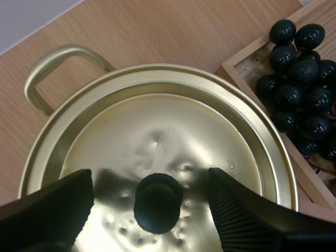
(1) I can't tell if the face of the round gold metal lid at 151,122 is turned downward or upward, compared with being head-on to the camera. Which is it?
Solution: Up.
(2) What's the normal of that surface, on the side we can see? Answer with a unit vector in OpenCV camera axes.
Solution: [0.00, -0.17, -0.98]
